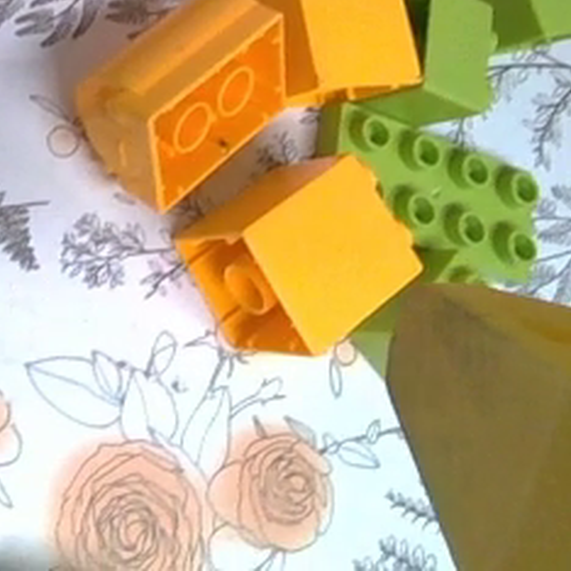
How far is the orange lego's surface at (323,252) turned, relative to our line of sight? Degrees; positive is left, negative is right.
-38

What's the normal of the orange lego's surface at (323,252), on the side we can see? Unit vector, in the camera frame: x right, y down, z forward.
[0.58, -0.04, -0.81]

